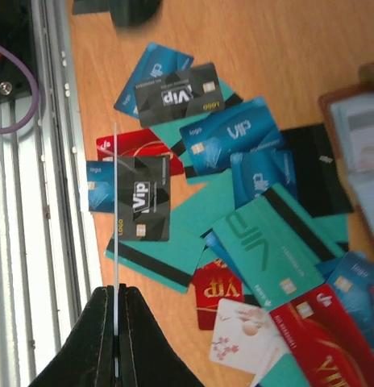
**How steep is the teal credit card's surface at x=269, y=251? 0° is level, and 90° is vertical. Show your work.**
Normal (right, down, forward): [0.00, -0.26, -0.97]
Up: [0.00, -0.18, -0.98]
Result: 5°

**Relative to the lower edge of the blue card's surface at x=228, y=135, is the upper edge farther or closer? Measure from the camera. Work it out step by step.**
Normal (right, down, forward): [-0.01, -0.18, -0.98]
Result: Farther

